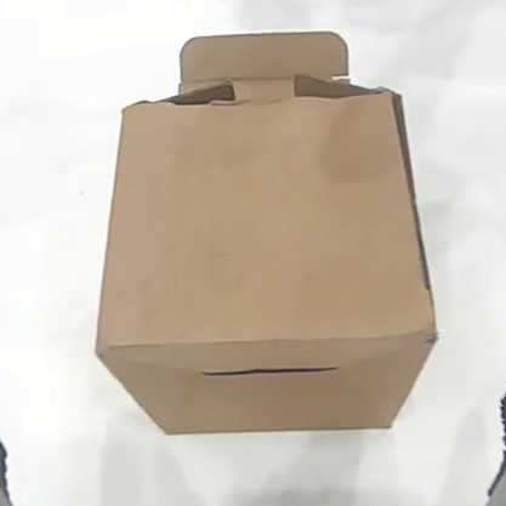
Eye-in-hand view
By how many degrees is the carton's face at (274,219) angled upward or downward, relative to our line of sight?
up by 32°
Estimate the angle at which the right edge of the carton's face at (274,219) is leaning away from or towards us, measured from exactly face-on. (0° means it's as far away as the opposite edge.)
towards by 2°
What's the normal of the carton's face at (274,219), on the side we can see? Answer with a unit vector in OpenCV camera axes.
(-0.07, -0.49, -0.87)
